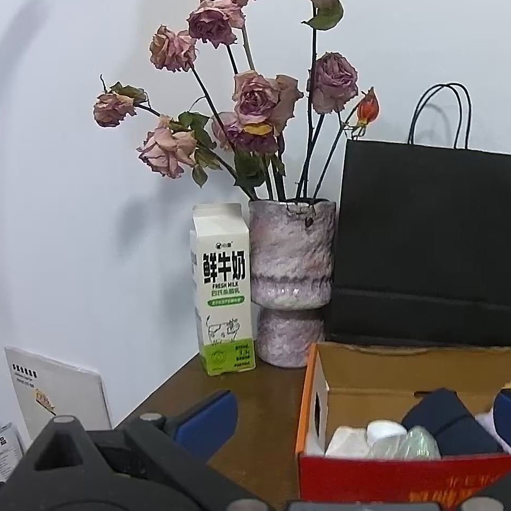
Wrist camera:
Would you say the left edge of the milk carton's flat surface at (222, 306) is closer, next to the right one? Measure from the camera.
Yes

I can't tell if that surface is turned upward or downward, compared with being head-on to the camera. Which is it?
Down

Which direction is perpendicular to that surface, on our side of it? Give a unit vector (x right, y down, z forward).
x=0.27, y=0.15, z=-0.95

